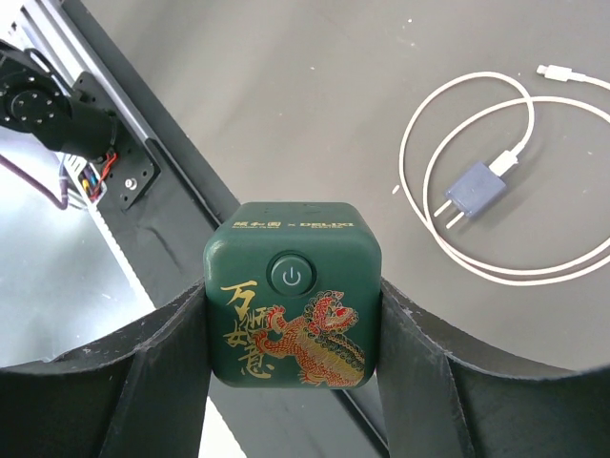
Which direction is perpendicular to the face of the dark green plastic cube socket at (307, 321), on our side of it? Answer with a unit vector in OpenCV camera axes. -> [0.01, 0.20, -0.98]
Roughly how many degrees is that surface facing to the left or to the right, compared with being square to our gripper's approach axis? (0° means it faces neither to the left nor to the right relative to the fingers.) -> 0°
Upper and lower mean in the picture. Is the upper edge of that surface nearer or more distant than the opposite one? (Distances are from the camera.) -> nearer
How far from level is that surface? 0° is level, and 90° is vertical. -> 30°
